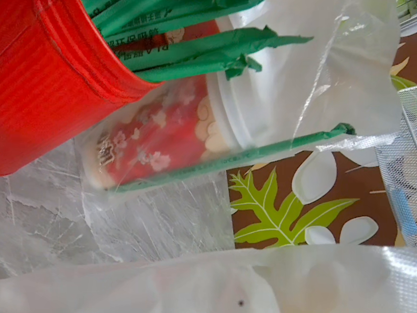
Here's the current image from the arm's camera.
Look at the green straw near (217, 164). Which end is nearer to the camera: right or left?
The right end.
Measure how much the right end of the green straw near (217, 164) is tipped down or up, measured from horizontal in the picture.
15 deg up.
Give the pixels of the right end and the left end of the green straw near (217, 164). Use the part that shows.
(355, 128) and (110, 192)
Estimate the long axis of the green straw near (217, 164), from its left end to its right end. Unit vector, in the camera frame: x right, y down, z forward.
[0.91, -0.21, -0.35]
